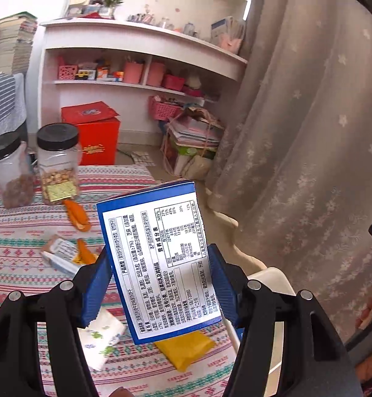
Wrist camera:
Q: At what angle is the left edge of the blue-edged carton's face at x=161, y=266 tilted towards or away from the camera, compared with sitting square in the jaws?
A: 7° towards the camera.
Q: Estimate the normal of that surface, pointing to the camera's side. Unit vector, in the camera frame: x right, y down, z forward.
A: (0.26, -0.15, -0.95)
